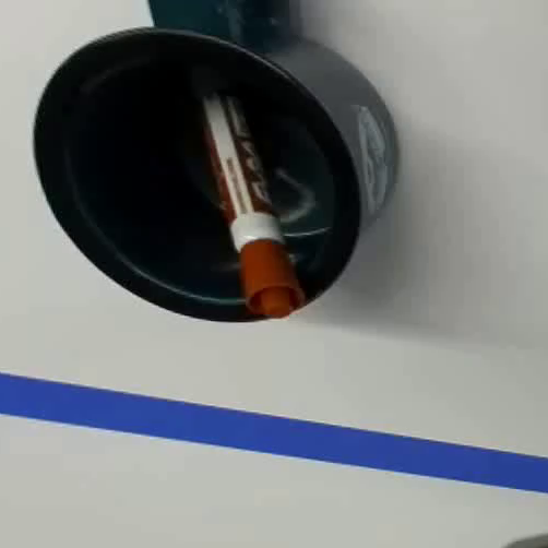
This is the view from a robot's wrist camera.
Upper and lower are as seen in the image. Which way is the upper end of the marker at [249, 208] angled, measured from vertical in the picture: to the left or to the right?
to the left
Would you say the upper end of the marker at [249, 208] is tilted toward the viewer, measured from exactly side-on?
no
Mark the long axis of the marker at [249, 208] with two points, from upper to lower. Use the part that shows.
[215, 91] and [280, 317]
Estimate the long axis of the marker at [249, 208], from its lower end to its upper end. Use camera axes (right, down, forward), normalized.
x=-0.18, y=-0.78, z=0.60
